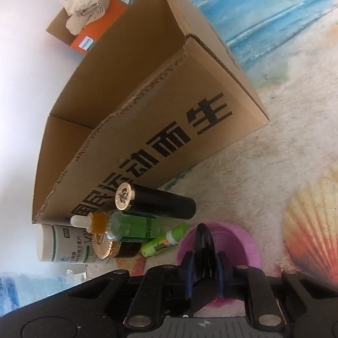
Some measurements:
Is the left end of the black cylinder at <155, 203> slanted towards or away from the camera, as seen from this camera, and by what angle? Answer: 42° towards.
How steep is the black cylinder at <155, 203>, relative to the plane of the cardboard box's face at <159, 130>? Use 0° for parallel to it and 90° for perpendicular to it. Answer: 3°.
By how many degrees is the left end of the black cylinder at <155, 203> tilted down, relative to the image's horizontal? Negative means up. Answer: -12
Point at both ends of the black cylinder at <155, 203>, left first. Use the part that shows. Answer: <115, 194> and <195, 211>
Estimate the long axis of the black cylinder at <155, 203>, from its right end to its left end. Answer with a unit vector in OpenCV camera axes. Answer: x=-0.71, y=-0.26, z=-0.65
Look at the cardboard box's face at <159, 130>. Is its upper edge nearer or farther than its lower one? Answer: Nearer.
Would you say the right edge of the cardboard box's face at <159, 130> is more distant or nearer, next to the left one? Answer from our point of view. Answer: More distant.
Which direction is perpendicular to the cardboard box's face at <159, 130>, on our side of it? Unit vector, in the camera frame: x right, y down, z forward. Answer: x=0.19, y=0.86, z=-0.48
